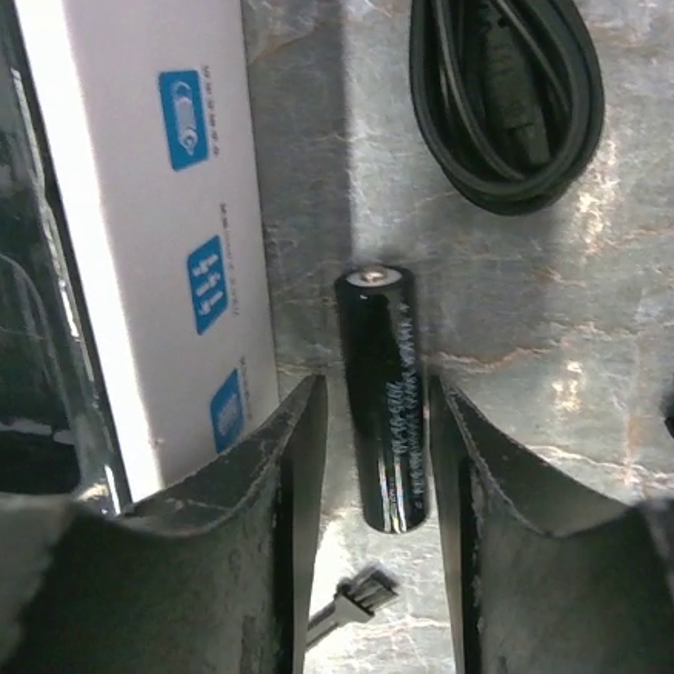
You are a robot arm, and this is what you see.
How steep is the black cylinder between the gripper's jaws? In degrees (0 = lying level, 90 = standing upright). 0 deg.
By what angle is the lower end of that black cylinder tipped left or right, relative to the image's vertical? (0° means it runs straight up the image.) 6 deg right.
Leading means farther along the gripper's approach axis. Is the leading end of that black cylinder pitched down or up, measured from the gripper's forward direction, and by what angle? 63 deg up.
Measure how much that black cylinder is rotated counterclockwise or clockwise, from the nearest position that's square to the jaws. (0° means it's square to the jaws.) 5 deg counterclockwise.
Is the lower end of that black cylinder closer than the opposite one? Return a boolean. False
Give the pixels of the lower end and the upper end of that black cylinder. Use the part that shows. [399, 533] and [373, 264]
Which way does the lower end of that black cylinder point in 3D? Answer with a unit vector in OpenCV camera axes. [0.12, 0.90, 0.42]
